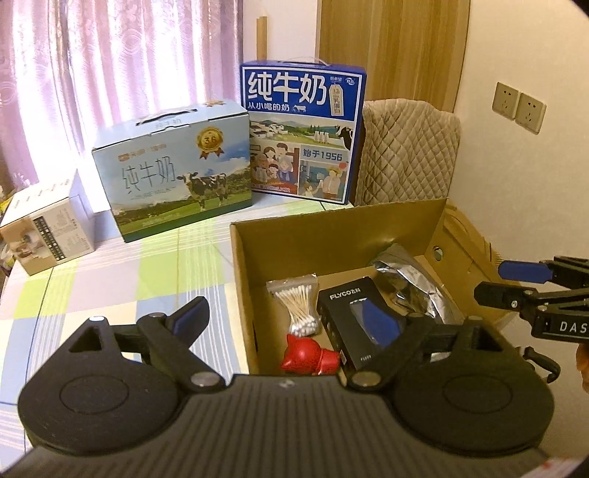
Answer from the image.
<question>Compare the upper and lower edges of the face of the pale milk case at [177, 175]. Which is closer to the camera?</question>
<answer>upper</answer>
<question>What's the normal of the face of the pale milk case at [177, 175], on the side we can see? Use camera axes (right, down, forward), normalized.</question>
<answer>(0.47, 0.62, -0.63)</answer>
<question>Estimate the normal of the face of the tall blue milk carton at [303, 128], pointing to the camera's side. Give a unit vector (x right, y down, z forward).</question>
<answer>(-0.20, 0.65, -0.73)</answer>
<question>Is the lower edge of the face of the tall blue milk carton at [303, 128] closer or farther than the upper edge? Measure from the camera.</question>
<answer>farther</answer>
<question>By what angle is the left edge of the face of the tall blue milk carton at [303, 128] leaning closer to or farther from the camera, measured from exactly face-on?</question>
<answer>farther by 10 deg</answer>
